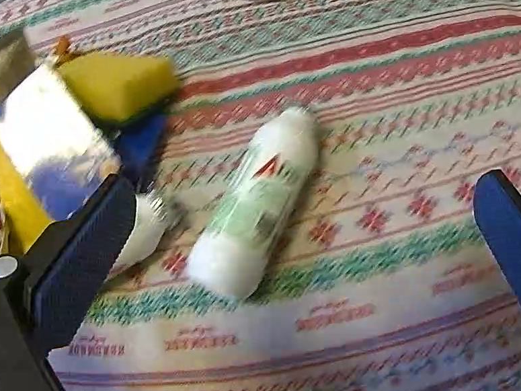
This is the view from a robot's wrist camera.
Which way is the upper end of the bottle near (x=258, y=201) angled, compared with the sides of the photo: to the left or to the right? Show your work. Ends: upper (x=304, y=109); lower (x=212, y=291)
Result: Right
